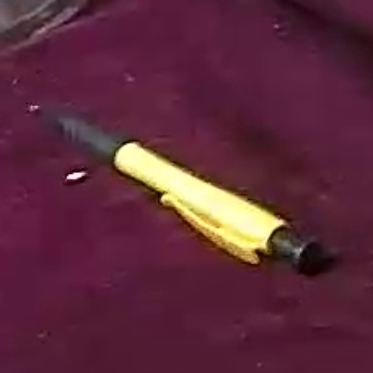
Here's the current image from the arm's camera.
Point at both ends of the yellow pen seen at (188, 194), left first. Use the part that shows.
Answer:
(55, 115) and (321, 273)
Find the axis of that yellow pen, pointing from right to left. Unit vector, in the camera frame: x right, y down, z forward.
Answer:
(-0.60, -0.35, 0.72)
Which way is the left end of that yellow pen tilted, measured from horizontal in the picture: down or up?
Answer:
up
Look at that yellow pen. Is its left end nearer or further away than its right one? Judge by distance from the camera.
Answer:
further away
